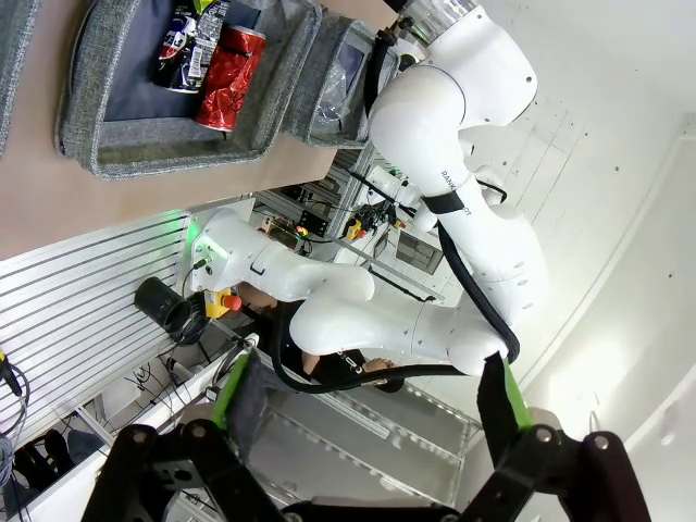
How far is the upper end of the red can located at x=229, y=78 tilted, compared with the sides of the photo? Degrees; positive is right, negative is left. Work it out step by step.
Ends: upper x=247, y=29; lower x=214, y=128
Result: 19
